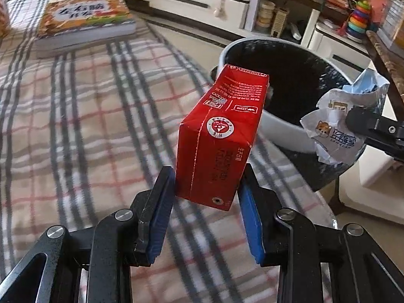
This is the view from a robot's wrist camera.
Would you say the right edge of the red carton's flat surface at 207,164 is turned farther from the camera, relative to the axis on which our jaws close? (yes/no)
No.
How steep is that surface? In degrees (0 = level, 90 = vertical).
76°.
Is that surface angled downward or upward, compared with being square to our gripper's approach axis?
Downward.
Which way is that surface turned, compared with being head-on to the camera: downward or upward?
Downward.
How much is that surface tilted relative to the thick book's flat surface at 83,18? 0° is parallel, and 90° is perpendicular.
78°.
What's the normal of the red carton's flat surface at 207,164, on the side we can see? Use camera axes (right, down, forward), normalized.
(-0.25, 0.61, -0.76)
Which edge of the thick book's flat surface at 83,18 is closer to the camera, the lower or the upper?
The lower edge.
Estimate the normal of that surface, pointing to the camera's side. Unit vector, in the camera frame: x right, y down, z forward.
(0.18, -0.57, -0.80)
